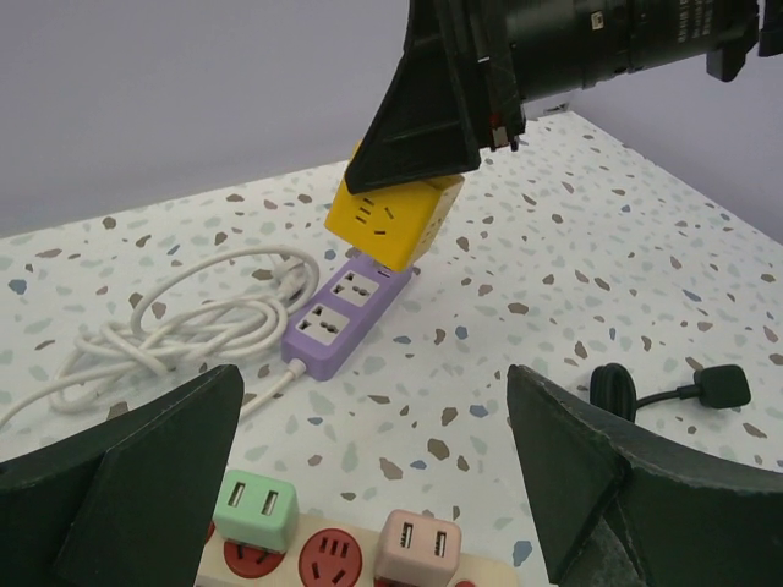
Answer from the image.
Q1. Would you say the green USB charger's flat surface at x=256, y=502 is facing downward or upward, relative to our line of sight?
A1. up

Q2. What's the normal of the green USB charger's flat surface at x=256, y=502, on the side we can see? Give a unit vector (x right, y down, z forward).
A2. [0.10, -0.63, -0.77]

